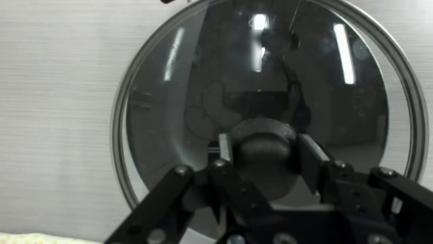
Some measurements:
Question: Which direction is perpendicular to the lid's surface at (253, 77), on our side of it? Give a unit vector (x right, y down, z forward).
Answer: x=-0.10, y=0.15, z=-0.98

